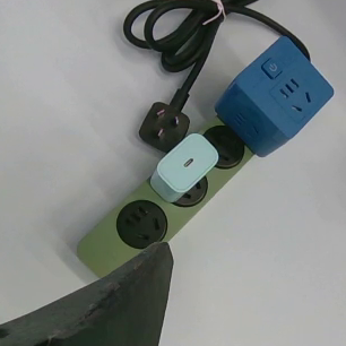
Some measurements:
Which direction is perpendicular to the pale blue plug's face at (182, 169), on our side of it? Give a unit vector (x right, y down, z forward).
x=0.14, y=-0.20, z=-0.97

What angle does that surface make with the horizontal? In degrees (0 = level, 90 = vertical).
3°

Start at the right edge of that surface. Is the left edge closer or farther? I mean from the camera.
closer

